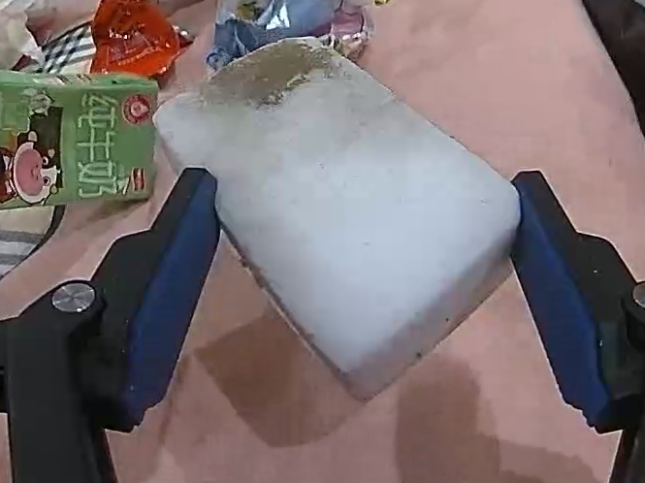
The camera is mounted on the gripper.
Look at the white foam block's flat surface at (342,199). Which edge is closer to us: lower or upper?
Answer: The lower edge.
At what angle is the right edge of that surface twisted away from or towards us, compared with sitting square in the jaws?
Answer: Towards us by 5 degrees.
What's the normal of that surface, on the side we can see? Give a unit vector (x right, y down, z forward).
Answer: x=-0.13, y=-0.54, z=-0.83
